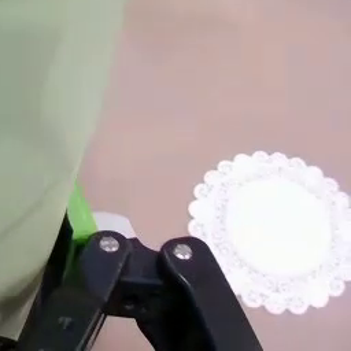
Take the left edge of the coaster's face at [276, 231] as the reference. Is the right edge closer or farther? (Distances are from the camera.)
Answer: farther
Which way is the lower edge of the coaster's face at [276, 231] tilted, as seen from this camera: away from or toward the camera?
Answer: toward
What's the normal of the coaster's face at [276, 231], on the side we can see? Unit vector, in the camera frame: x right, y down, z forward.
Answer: x=0.18, y=-0.68, z=-0.71
